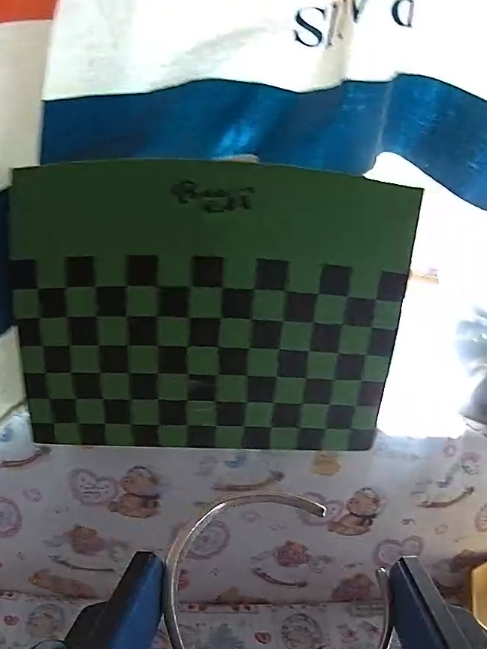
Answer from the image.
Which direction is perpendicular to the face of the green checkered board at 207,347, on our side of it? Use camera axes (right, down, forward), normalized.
[0.06, 0.32, -0.95]
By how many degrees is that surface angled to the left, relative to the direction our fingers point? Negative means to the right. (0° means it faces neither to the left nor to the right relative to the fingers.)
-6
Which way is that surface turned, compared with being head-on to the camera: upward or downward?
Down.
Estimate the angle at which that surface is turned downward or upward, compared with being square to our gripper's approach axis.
18 degrees down.
